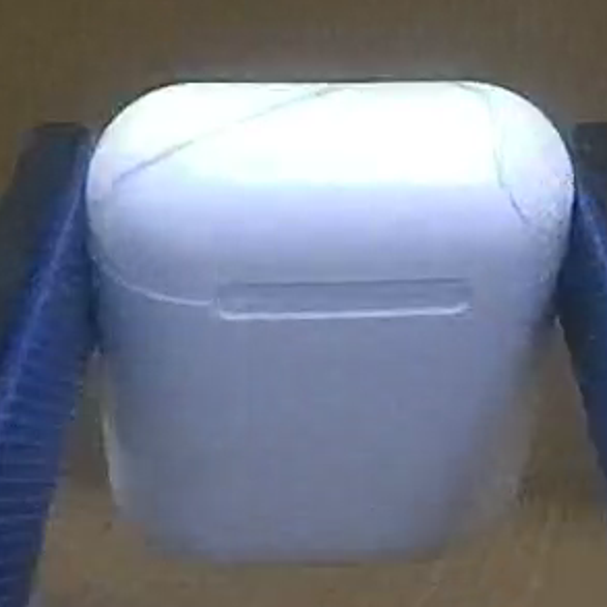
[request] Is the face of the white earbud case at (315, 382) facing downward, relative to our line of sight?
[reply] yep
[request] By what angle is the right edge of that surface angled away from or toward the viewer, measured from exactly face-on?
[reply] away from the viewer by 2 deg
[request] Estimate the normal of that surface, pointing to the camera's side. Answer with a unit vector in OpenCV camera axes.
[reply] [0.01, 0.68, -0.74]
